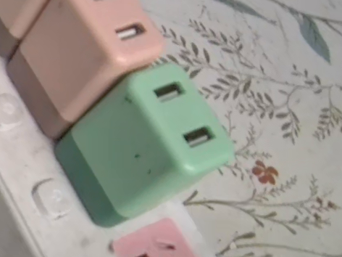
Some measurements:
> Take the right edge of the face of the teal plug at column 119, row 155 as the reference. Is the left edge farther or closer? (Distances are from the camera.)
farther
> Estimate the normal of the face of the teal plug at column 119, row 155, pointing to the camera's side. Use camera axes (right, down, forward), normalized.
(-0.57, 0.21, -0.79)
